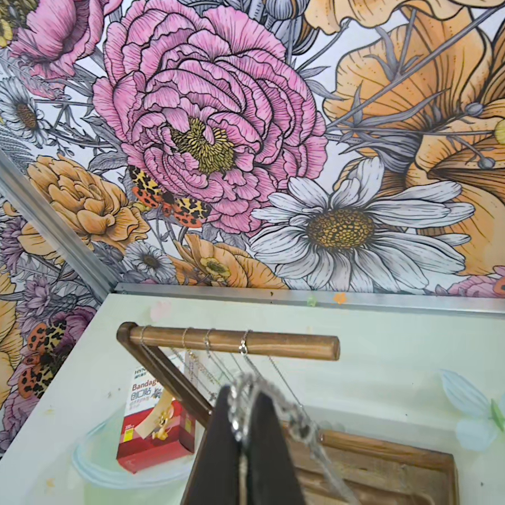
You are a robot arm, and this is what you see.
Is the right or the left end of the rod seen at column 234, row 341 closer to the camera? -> right
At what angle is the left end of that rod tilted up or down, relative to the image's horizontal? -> up by 4 degrees
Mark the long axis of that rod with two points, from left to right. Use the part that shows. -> column 128, row 334 and column 340, row 349
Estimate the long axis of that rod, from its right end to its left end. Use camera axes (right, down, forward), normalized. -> x=-0.88, y=0.05, z=0.46
